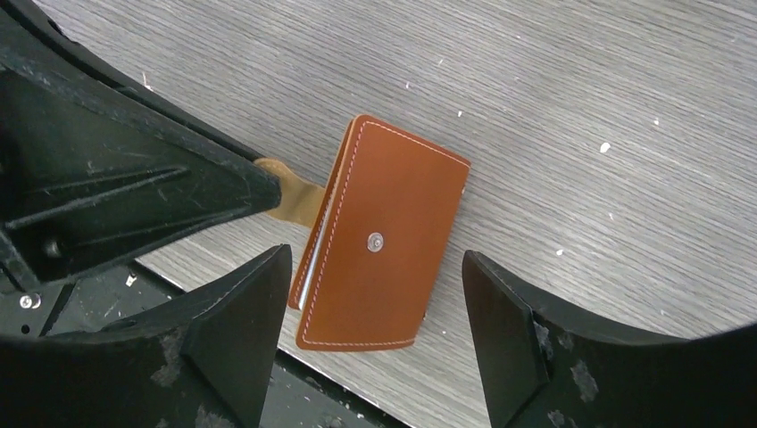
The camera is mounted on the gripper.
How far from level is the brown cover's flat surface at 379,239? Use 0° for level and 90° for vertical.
45°
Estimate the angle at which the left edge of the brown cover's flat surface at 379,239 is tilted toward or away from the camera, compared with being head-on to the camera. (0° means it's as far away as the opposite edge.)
Toward the camera by 36°
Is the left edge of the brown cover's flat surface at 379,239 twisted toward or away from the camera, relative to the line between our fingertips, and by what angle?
Toward the camera by 35°
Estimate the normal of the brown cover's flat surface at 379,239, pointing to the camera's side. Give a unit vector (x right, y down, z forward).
[0.57, 0.16, -0.80]
